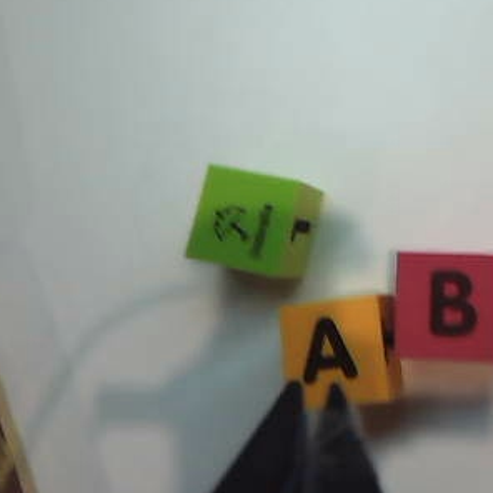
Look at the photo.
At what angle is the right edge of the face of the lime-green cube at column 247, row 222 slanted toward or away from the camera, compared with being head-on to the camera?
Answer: Toward the camera by 20 degrees
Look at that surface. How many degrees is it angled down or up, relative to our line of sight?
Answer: Up by 5 degrees
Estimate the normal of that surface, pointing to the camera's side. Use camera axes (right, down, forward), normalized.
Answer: [-0.34, -0.05, -0.94]
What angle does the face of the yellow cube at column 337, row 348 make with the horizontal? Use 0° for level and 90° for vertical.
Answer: 1 degree
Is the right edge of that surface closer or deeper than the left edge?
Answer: Closer
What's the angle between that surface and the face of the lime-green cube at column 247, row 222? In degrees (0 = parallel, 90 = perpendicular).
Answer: 2 degrees
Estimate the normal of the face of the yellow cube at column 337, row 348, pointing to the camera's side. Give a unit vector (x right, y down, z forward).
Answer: [-0.36, -0.08, -0.93]
